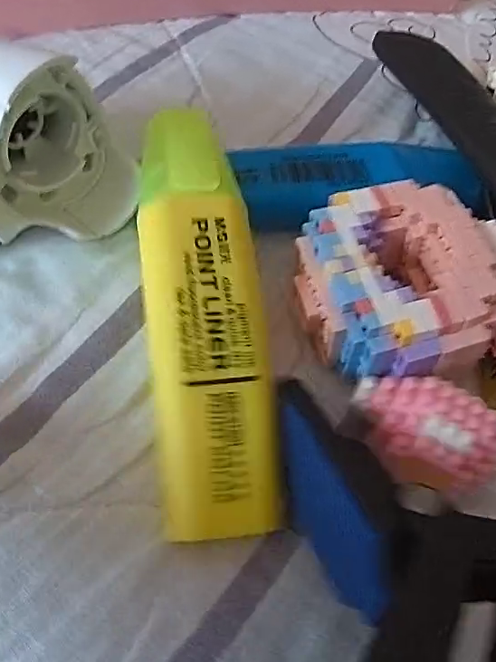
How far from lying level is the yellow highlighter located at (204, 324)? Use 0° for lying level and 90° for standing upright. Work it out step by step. Ends: upper (177, 107); lower (218, 541)
Axis, lower to upper (right, down, forward): [-0.13, -0.96, 0.27]
Up: [0.15, -0.52, -0.84]
Result: 15°
